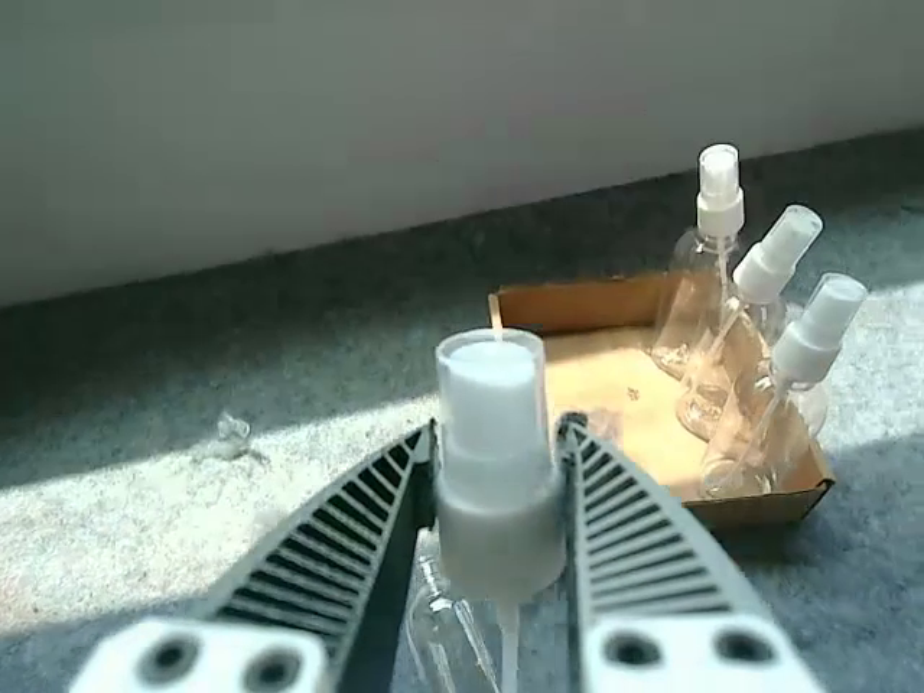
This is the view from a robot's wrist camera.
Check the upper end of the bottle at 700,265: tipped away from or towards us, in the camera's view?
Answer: towards
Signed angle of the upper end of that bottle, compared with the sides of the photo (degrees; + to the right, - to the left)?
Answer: 17
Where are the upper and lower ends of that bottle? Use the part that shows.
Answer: 736,146 and 667,375
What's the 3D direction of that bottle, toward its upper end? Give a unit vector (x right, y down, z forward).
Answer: (-0.02, -0.71, -0.70)
